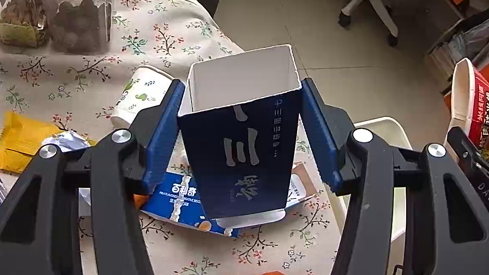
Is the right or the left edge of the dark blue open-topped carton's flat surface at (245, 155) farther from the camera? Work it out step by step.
Normal (right, down, forward): x=0.17, y=0.71, z=-0.68
Result: right
